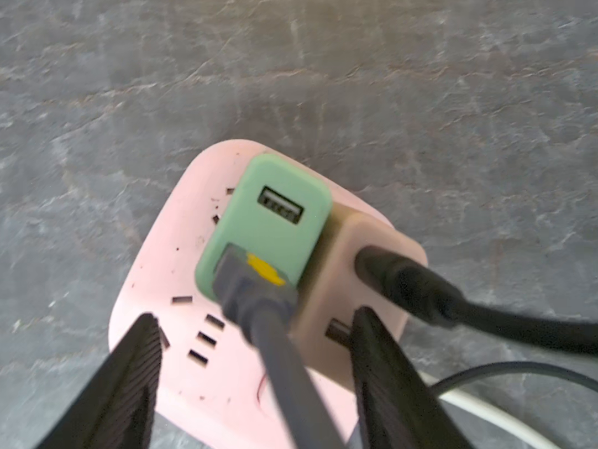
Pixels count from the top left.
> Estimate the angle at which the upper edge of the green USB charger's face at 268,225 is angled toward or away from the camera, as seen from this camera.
Away by 3°
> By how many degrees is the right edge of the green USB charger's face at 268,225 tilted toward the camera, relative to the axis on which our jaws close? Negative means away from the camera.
-1
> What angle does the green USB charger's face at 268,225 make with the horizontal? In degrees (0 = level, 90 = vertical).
6°
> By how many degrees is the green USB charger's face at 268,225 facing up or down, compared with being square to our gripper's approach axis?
Up by 43°
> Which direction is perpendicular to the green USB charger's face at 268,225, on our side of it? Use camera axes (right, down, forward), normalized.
x=0.15, y=-0.05, z=-0.99
